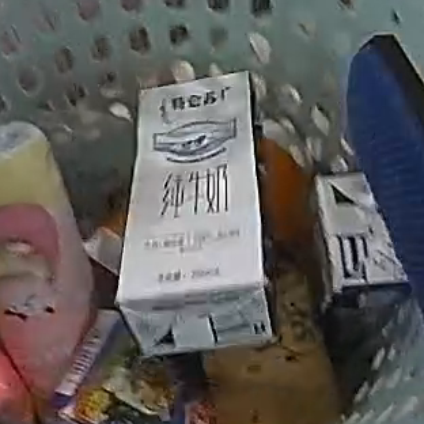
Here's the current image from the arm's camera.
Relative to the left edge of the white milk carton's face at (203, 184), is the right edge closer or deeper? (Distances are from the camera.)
Closer.
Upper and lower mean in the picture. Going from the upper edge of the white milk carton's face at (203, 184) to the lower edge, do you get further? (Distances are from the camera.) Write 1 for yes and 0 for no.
0
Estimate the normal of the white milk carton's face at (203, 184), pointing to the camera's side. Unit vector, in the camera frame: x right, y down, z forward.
(-0.22, -0.67, -0.71)
